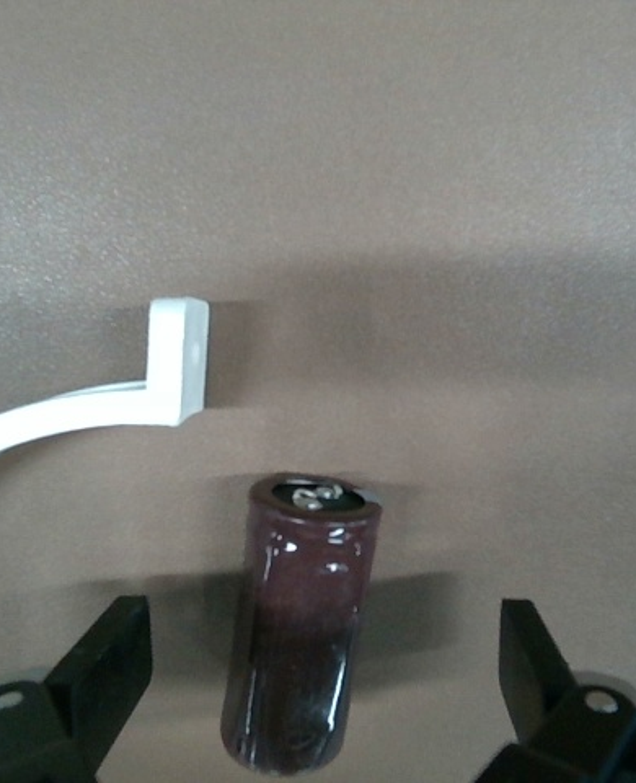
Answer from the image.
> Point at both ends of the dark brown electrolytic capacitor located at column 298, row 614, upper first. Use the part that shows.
column 313, row 475 and column 281, row 774
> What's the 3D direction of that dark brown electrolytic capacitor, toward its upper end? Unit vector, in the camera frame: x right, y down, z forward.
(0.11, -0.99, -0.12)
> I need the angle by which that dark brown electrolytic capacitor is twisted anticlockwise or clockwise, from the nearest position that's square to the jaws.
8 degrees clockwise
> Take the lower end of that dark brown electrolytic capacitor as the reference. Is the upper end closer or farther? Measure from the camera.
Closer
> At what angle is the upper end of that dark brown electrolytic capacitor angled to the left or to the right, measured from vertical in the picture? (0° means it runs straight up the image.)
6 degrees right
